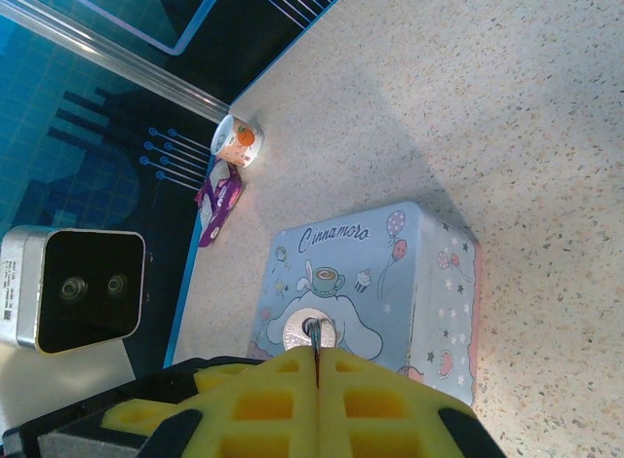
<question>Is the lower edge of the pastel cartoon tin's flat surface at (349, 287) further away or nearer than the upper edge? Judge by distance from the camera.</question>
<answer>Nearer</answer>
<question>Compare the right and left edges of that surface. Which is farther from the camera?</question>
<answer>The left edge</answer>
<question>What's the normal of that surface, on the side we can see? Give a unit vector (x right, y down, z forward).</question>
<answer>[-0.77, -0.31, -0.56]</answer>
